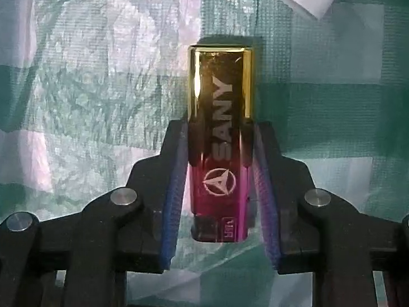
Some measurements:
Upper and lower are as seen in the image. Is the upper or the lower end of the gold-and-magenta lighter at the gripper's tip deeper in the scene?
Lower

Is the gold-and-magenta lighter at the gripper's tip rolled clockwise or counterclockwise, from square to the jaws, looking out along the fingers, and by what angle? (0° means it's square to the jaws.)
0°

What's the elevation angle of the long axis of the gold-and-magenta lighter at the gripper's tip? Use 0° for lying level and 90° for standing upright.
3°

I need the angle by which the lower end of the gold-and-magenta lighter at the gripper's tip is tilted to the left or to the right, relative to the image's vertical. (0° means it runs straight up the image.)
0°

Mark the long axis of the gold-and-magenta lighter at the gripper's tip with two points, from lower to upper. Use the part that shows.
(219, 241) and (221, 45)

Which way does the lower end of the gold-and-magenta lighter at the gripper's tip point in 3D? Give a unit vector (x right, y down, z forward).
[0.00, 0.93, 0.36]

